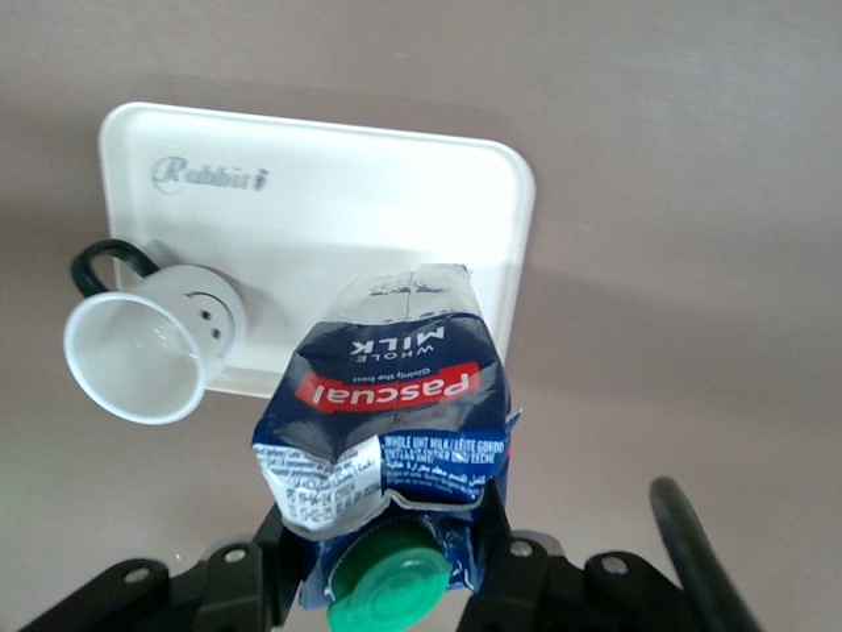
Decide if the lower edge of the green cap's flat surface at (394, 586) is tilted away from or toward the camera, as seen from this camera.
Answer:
Away
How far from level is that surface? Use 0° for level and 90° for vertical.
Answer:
19°
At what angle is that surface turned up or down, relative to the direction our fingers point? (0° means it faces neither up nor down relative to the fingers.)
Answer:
Down by 12°
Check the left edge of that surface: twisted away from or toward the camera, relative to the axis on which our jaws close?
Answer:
Toward
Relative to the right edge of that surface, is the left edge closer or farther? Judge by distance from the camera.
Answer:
Closer
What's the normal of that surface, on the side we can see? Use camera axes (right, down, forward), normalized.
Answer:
[0.23, 0.30, -0.92]
